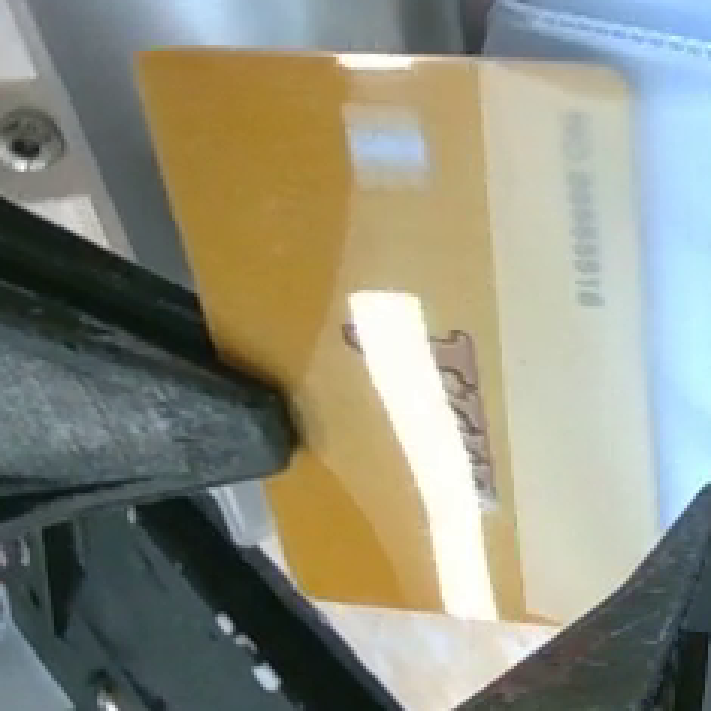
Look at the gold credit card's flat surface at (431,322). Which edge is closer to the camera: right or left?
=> Right
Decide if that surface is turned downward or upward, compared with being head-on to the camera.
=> Down
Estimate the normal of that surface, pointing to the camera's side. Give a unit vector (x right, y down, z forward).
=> (-0.29, 0.55, -0.79)
